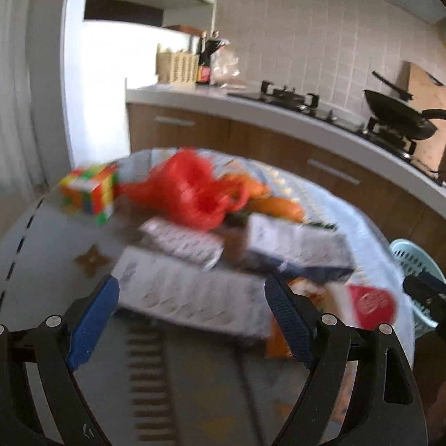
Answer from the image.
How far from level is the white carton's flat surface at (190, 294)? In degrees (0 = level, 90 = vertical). 4 deg.
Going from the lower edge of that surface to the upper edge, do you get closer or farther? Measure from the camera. Farther.
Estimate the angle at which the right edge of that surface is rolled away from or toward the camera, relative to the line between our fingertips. Away from the camera by 3 deg.
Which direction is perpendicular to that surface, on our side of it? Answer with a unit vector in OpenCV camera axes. (0.16, -0.69, -0.71)
